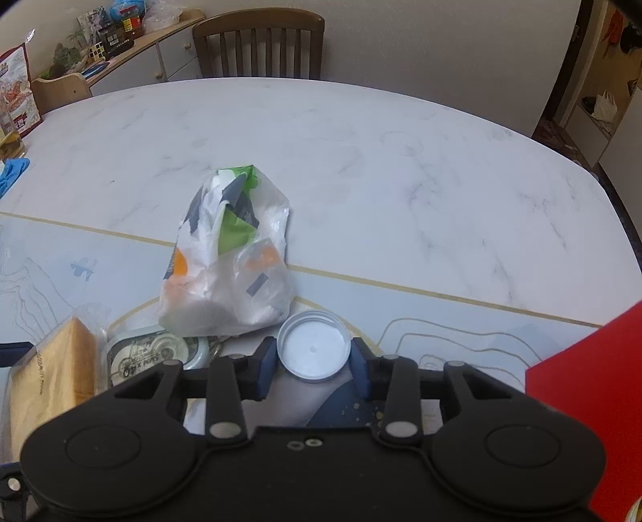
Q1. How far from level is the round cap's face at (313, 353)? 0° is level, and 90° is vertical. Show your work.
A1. Normal (right, down, forward): [-0.01, 0.03, -1.00]
Up: [0.02, -0.55, -0.84]
Result: 35°

